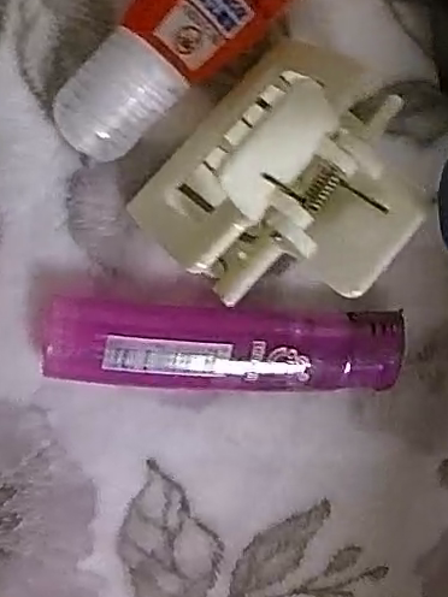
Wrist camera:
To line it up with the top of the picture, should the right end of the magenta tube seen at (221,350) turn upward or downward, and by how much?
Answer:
turn it upward by 3°
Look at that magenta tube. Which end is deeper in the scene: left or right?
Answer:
the right end
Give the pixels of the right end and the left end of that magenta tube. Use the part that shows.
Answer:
(402,352) and (41,333)
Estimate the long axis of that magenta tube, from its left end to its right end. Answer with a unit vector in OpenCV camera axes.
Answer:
x=0.97, y=0.08, z=0.25
